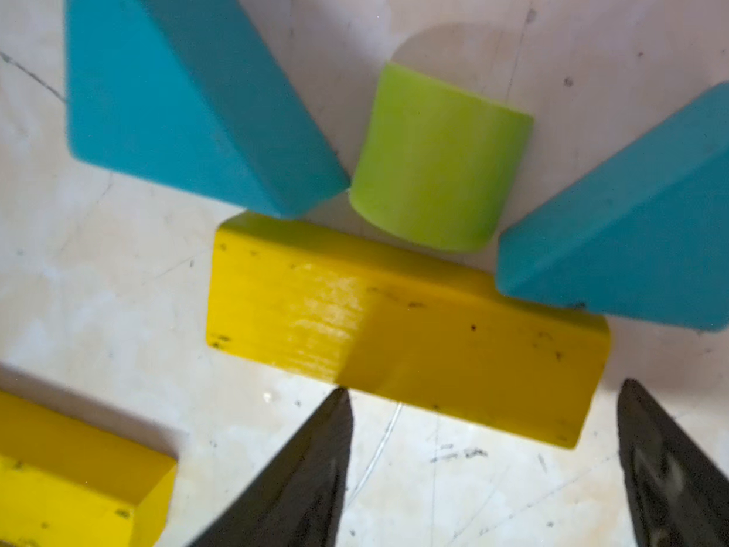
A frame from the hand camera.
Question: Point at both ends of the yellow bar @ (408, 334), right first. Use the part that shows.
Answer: (603, 397) and (199, 266)

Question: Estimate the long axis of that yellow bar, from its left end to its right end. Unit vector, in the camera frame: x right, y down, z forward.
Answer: (0.93, 0.31, -0.22)

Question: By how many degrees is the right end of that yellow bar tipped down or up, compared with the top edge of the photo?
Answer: down by 18°

